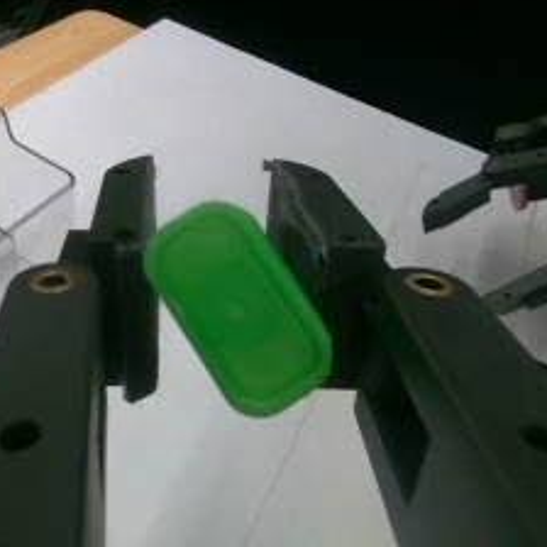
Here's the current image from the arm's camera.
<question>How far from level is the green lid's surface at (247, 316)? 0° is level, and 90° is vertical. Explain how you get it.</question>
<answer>Normal (right, down, forward): x=0.08, y=-0.07, z=-0.99
Up: x=0.28, y=-0.64, z=-0.71
Result: 39 degrees</answer>
